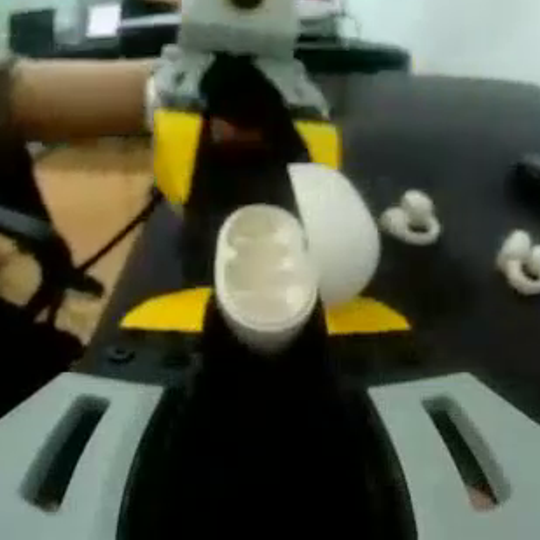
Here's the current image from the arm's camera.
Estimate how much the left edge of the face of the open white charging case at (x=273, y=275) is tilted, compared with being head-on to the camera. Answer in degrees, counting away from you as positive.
5
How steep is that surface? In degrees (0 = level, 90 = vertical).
25 deg
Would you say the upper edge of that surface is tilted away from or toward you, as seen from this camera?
away
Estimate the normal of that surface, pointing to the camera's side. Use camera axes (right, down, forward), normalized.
(-0.09, -0.45, -0.89)
